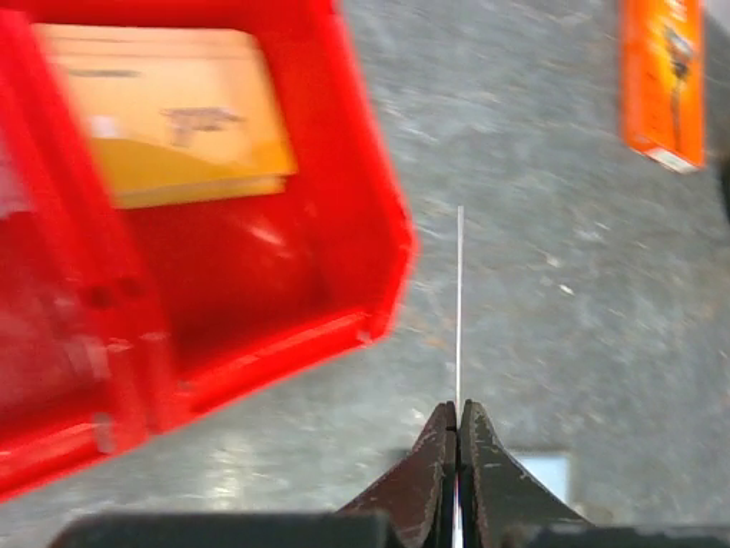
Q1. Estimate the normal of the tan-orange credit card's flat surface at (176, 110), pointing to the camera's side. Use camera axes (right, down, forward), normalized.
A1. x=0.50, y=-0.17, z=-0.85

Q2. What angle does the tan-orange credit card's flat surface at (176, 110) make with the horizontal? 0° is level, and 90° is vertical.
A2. 1°.

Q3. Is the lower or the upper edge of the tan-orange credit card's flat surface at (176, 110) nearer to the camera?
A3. The lower edge.

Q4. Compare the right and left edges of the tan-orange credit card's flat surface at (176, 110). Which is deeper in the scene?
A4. The right edge.

